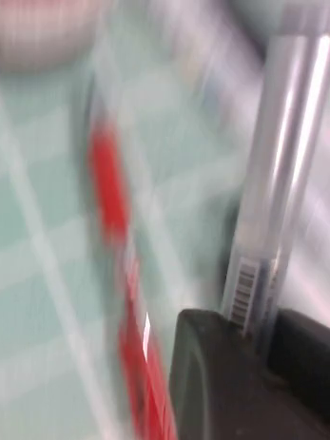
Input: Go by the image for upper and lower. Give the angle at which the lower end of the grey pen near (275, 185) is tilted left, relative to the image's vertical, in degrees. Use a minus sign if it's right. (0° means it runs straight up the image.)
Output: 12
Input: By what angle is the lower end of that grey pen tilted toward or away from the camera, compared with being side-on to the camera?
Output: 16° away
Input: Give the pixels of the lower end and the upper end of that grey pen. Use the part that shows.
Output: (240, 351) and (312, 4)
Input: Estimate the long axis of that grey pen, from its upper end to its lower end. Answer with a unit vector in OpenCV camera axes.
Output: x=-0.12, y=0.94, z=0.33
